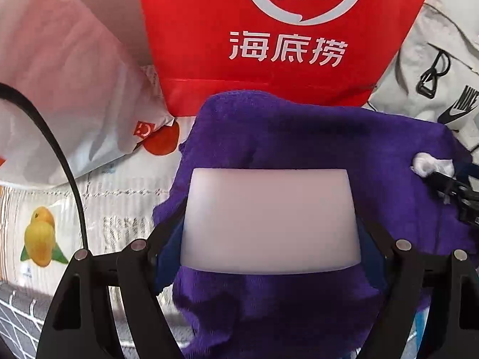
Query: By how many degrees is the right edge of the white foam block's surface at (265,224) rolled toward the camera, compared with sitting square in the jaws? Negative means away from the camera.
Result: -5
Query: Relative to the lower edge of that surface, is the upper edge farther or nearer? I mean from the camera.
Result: farther
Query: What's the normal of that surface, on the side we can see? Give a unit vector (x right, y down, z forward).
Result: x=-0.02, y=-0.43, z=-0.90
